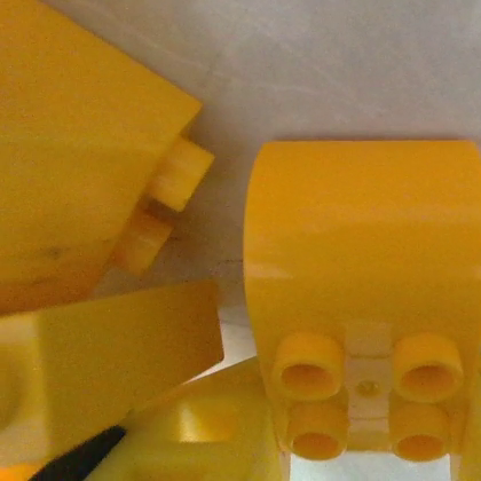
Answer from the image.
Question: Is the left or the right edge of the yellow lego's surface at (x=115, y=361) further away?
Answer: the right edge

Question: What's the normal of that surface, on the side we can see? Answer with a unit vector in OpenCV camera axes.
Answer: x=0.89, y=-0.08, z=-0.45

